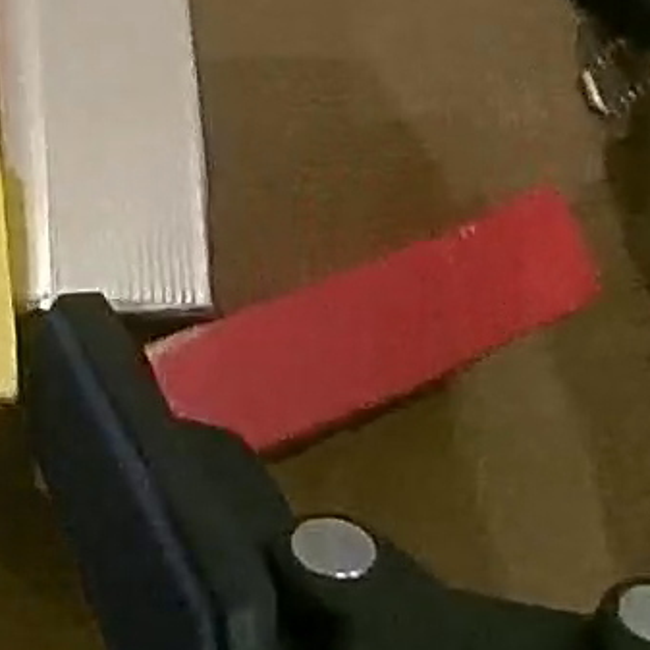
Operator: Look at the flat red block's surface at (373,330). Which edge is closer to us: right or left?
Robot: The left edge
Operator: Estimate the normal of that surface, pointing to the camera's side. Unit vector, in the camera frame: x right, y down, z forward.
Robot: x=0.44, y=-0.23, z=-0.87
